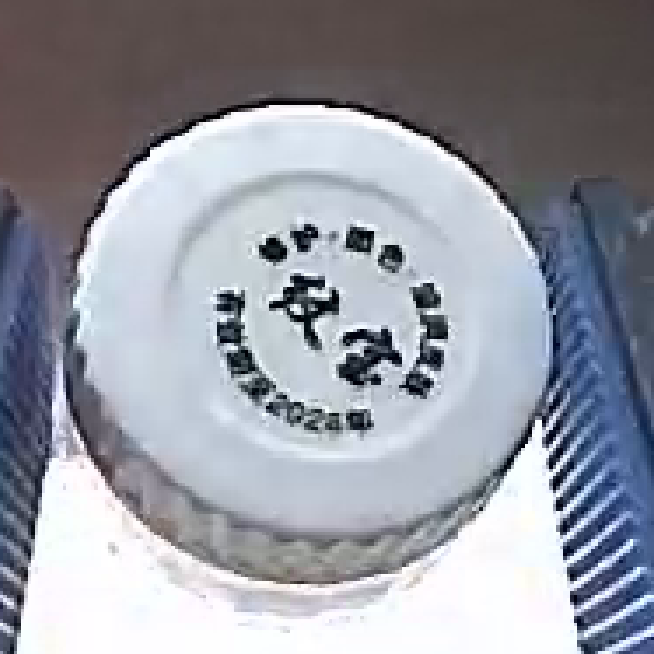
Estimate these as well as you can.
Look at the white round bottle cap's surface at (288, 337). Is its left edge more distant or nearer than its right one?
nearer

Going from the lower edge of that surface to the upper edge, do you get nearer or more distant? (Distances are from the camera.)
more distant

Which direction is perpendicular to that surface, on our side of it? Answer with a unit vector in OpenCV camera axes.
[0.16, -0.37, -0.91]

